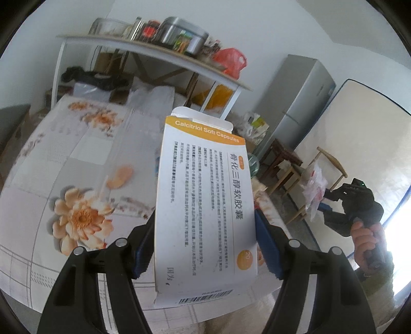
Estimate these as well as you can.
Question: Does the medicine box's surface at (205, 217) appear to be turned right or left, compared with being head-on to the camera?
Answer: Right.

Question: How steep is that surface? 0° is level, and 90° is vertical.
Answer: 31°.

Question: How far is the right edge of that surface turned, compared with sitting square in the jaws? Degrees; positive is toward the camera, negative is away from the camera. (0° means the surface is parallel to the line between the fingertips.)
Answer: -24

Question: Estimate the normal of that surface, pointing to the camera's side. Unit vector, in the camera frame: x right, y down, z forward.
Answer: [0.42, -0.35, -0.84]

